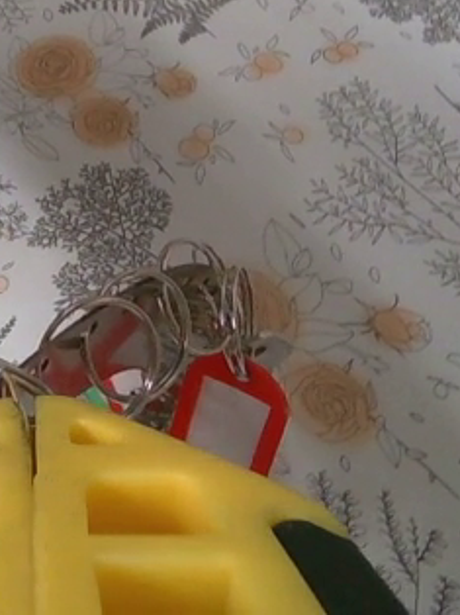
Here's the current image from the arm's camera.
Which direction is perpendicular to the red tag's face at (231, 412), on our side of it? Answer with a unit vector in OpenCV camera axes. (0.14, 0.01, -0.99)
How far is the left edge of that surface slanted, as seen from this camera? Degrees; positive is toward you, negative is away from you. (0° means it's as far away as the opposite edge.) 8
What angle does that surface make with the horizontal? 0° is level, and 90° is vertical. 26 deg
